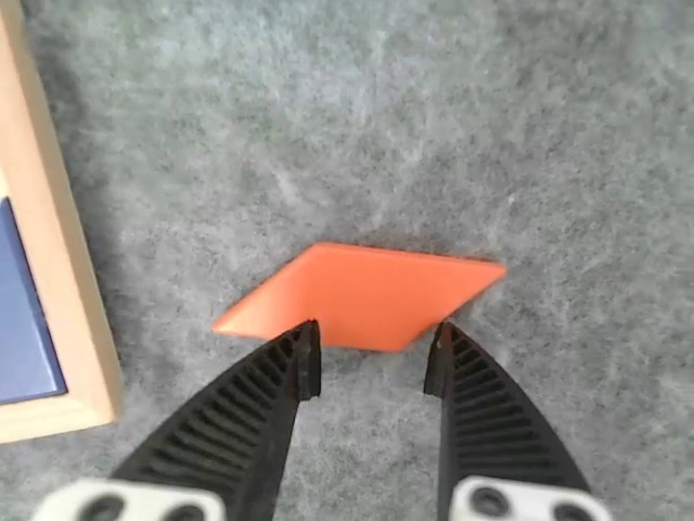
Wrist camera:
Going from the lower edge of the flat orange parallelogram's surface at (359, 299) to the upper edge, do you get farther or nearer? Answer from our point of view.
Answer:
nearer
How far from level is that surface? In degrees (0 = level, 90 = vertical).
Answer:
2 degrees
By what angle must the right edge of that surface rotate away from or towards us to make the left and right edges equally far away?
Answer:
turn it towards us by 3 degrees
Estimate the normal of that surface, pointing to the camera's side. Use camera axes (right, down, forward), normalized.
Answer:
x=0.03, y=0.21, z=-0.98
